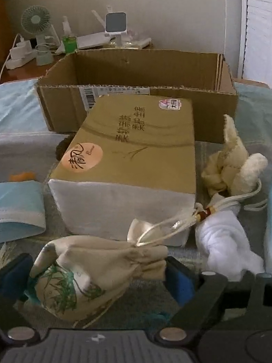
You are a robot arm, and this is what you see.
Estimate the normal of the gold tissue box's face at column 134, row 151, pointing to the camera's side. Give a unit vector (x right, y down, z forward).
(-0.03, -0.71, -0.70)

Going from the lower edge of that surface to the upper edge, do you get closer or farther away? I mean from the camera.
farther away

